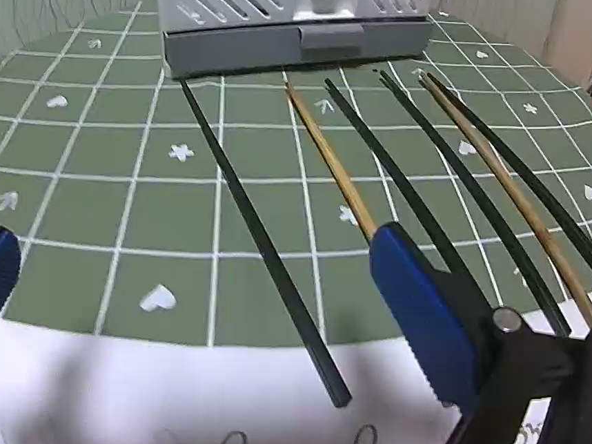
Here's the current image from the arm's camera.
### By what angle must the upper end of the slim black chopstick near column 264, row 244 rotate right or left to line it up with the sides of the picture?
Turn it right by 27 deg.

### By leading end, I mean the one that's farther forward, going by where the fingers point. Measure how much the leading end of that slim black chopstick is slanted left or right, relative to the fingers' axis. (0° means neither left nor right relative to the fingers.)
Left by 17 deg.

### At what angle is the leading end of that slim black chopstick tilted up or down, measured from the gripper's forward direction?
Up by 21 deg.

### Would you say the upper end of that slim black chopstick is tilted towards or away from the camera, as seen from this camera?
Away from the camera.

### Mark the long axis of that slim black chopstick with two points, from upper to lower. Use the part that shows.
column 181, row 80 and column 345, row 406

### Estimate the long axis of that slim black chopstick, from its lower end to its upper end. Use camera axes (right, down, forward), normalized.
[-0.43, -0.73, 0.52]

